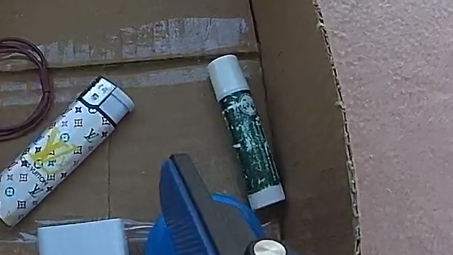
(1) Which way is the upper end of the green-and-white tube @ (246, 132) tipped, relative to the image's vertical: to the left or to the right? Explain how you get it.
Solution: Ends: upper (219, 57); lower (269, 207)
Result: left
